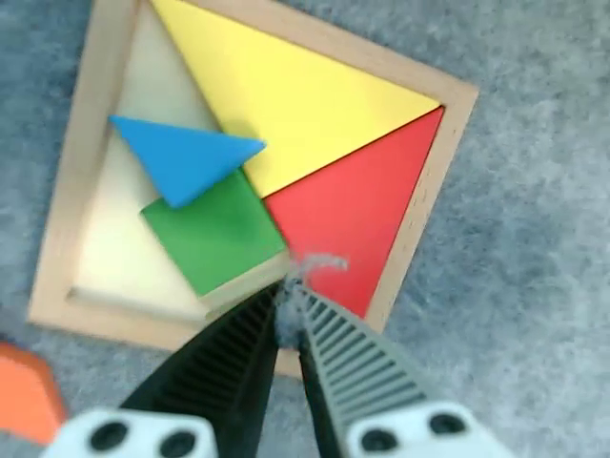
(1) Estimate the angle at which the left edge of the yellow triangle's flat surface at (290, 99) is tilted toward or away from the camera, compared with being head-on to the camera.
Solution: 8 degrees toward the camera
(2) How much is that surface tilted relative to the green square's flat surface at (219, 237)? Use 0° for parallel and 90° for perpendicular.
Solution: 2 degrees
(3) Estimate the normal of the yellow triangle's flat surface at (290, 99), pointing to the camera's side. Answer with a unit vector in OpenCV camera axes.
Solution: [0.17, 0.23, -0.96]
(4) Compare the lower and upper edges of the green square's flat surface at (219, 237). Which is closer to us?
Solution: the upper edge
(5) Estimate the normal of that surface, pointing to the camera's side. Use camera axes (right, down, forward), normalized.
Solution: [0.15, 0.25, -0.96]
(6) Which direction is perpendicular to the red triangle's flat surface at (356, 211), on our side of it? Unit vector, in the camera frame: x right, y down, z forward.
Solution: [0.18, 0.25, -0.95]
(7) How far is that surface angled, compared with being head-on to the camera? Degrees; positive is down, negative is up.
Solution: 13
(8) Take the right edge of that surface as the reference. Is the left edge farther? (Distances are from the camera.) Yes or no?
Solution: no
